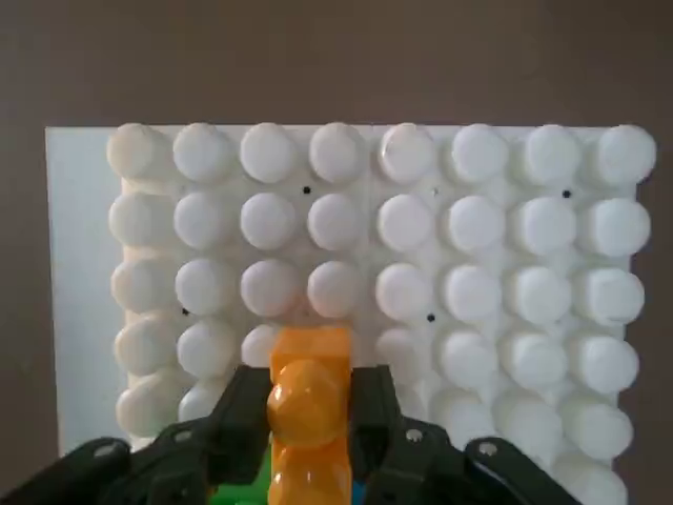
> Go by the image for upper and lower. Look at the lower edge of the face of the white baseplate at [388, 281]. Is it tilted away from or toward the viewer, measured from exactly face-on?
Away
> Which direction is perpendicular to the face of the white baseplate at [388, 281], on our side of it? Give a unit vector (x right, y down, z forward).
(-0.07, 0.09, -0.99)
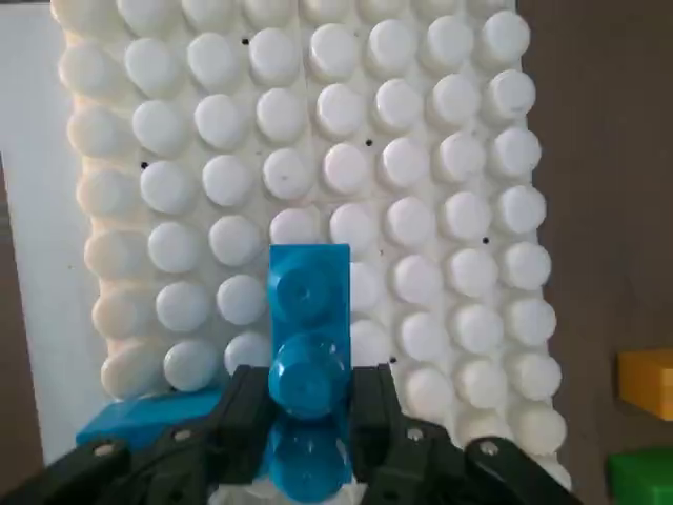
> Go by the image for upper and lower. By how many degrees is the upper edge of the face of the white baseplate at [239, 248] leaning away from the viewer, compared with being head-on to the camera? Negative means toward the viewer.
0
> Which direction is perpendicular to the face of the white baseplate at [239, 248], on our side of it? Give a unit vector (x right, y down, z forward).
(0.07, 0.02, -1.00)
